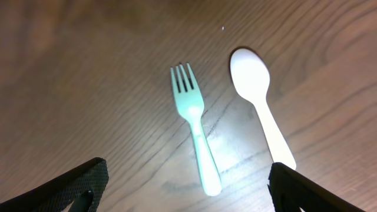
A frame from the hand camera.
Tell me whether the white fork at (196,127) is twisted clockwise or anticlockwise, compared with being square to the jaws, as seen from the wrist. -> Anticlockwise.
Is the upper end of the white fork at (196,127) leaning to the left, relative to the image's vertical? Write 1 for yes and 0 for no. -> 1
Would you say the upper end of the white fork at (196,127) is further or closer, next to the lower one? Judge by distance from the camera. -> Closer.
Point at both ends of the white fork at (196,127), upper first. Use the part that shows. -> (179,64) and (215,195)
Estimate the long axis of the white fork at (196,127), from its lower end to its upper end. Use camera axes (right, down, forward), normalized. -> x=-0.24, y=-0.87, z=-0.43
